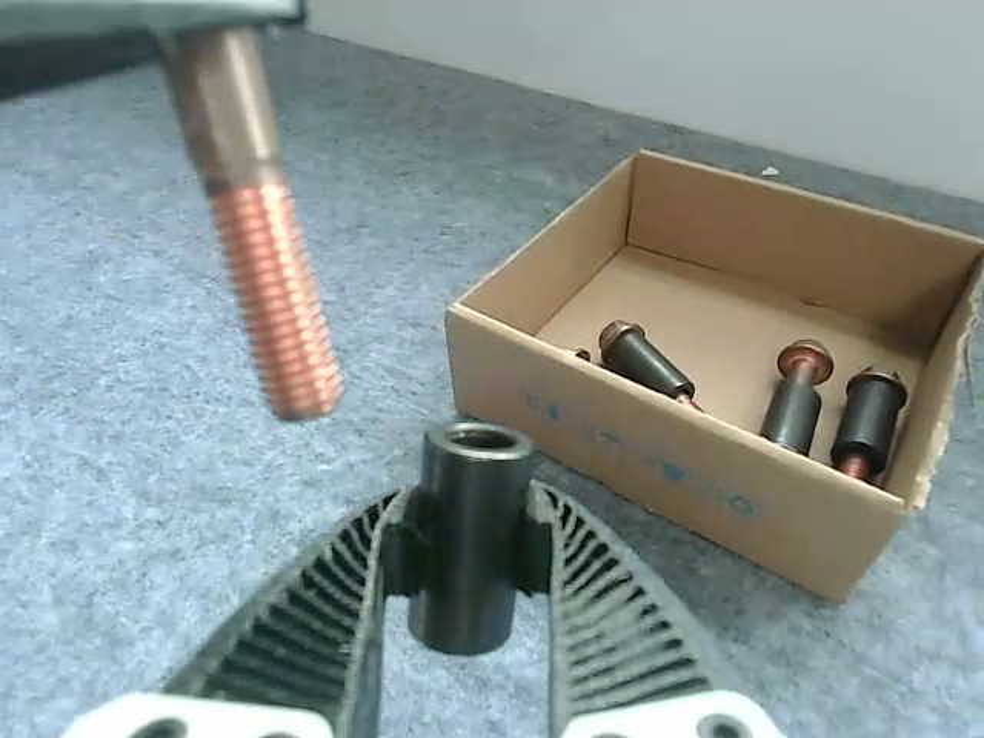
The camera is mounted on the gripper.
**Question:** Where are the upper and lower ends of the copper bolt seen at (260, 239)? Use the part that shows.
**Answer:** (201, 32) and (311, 418)

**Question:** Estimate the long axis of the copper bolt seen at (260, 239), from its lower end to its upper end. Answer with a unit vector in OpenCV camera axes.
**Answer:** [-0.19, -0.95, -0.27]

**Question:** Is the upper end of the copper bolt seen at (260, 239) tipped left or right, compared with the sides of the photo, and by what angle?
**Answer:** Left by 16 deg

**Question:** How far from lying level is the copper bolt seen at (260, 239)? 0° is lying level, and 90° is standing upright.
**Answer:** 62 deg

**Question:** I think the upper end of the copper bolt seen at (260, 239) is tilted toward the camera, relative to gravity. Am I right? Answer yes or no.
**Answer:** No

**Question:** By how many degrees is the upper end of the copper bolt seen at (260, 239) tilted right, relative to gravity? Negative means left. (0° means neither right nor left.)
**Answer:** 2

